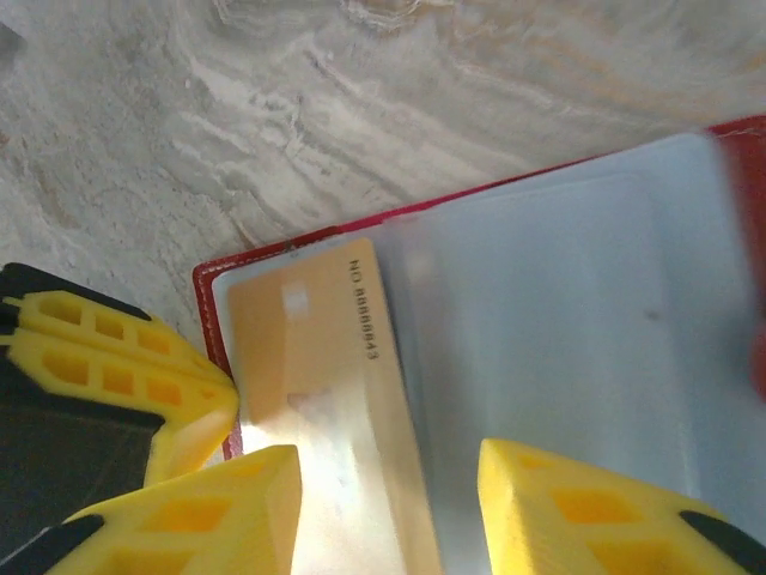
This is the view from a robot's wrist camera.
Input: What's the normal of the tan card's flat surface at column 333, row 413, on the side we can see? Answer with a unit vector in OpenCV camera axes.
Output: [-0.50, 0.05, -0.87]
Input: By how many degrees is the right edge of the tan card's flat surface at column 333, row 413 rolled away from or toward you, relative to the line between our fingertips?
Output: 29 degrees toward
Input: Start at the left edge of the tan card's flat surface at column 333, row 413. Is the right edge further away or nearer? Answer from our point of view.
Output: nearer
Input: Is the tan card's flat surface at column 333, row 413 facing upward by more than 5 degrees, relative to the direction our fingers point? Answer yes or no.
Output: yes
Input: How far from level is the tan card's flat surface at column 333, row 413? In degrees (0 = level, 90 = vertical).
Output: 6 degrees
